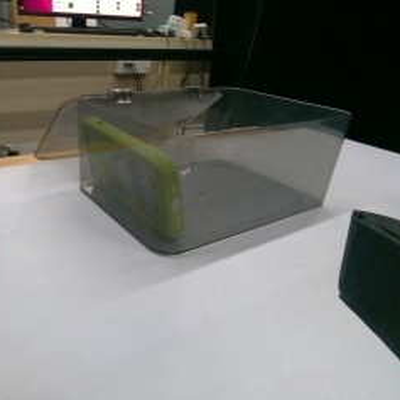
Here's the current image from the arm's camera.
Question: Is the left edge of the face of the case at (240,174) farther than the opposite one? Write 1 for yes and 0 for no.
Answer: 0

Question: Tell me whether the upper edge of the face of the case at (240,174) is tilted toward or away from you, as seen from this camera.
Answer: toward

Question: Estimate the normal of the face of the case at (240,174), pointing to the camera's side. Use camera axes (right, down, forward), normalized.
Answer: [0.65, 0.40, -0.64]

